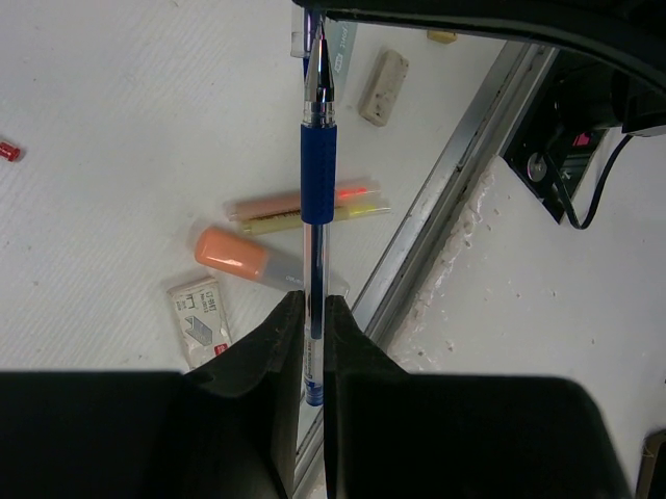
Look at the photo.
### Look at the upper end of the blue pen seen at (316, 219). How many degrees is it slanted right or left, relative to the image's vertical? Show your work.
Ends: upper (320, 19); lower (312, 405)
Result: 1 degree right

